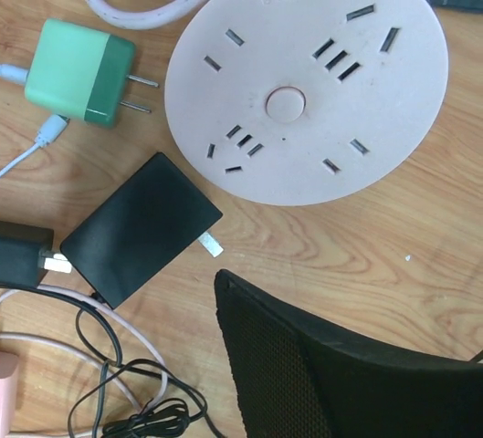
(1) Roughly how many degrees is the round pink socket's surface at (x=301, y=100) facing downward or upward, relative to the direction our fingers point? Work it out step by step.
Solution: Normal (right, down, forward): (-0.14, 0.59, -0.80)
Fingers: (-0.20, -0.76, 0.62)
Result: 9° up
